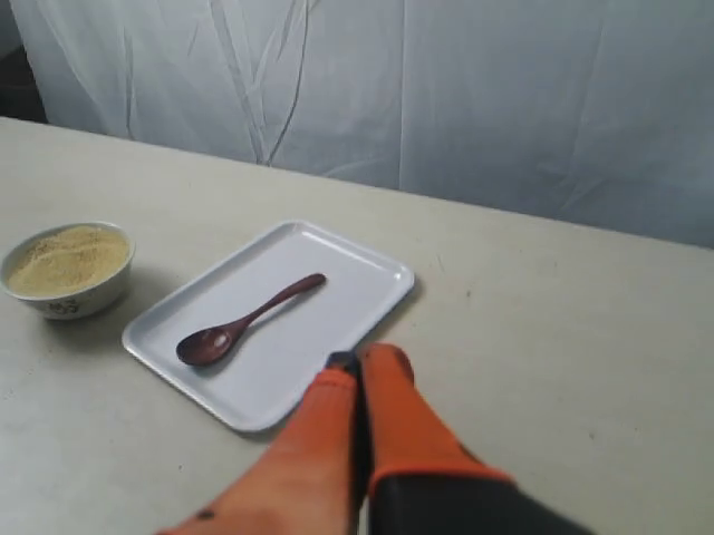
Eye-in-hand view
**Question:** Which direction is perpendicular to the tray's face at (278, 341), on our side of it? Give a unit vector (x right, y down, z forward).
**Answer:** x=0.00, y=-0.77, z=-0.64

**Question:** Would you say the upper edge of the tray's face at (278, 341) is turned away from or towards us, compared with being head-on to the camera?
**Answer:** Away from us.

